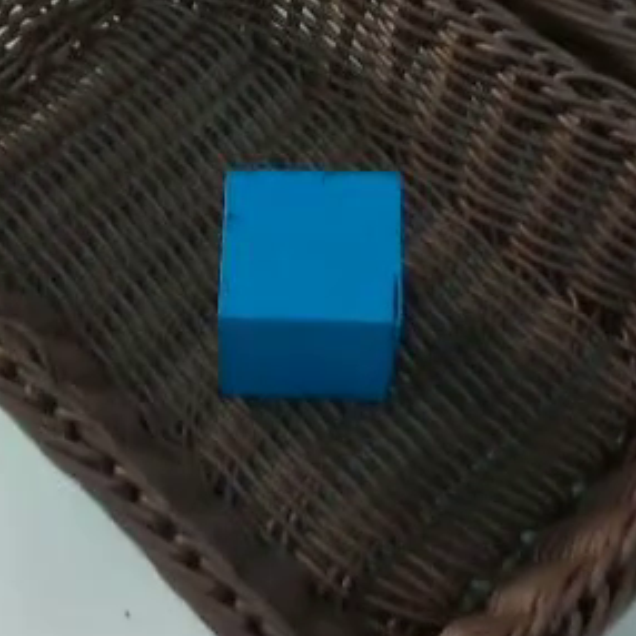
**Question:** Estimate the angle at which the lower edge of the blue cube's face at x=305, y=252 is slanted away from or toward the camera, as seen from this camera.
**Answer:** toward by 32°

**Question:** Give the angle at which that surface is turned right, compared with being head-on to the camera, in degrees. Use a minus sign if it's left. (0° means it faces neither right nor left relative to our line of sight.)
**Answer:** 2

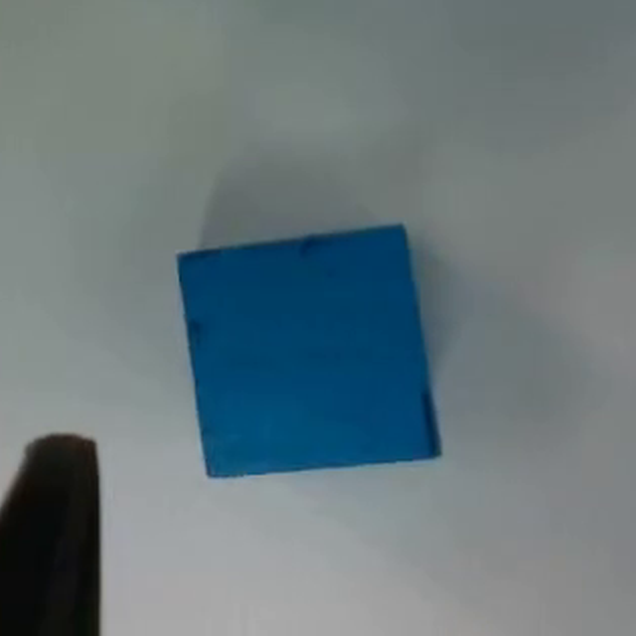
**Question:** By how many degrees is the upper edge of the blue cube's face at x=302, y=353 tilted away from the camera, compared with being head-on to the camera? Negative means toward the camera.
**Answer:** -2

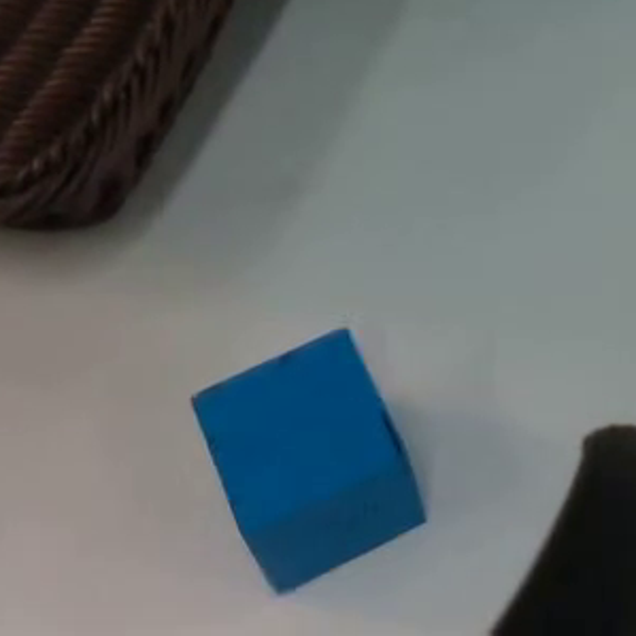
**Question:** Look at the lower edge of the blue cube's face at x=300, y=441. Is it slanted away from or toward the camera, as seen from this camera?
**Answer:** toward

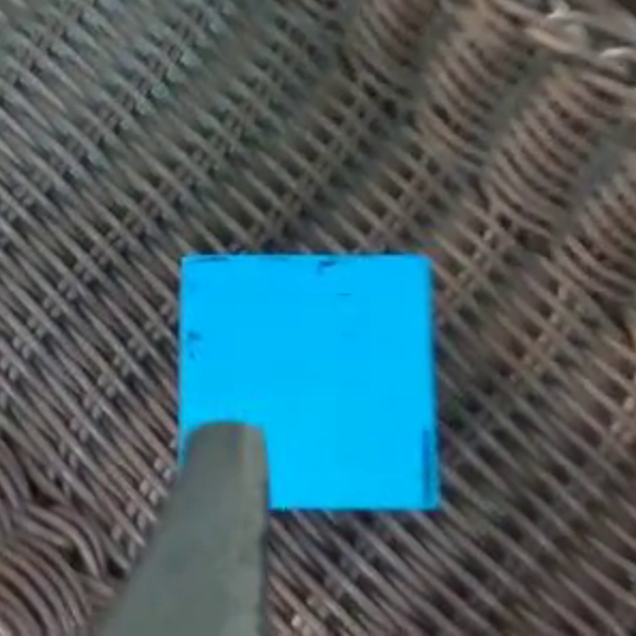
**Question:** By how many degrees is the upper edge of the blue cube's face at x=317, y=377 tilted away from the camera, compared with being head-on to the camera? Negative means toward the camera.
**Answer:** 3

